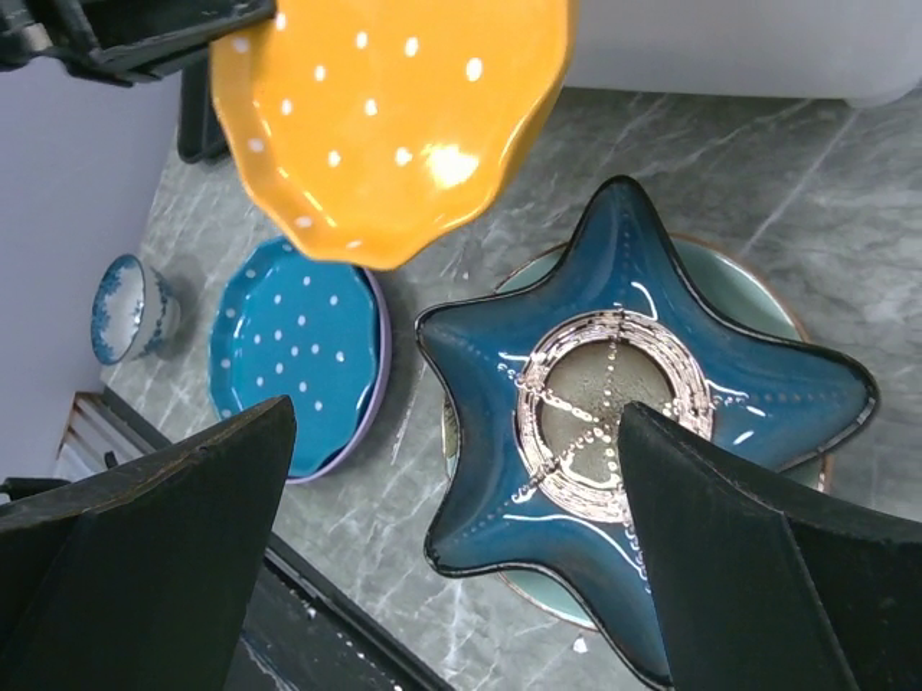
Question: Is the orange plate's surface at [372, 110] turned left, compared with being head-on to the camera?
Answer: yes

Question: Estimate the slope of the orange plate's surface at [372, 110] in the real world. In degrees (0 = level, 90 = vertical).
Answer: 18°

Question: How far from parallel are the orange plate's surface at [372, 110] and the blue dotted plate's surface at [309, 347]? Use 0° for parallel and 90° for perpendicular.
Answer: 15°

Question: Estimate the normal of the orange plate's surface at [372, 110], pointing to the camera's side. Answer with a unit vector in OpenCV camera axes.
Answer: x=-0.60, y=0.17, z=-0.78

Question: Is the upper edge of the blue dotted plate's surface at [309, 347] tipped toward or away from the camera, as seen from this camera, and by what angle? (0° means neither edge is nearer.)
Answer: away from the camera by 7°

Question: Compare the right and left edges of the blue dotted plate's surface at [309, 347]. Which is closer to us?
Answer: the right edge

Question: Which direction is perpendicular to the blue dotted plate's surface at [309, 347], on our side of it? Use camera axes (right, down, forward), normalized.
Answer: x=-0.54, y=-0.09, z=-0.83

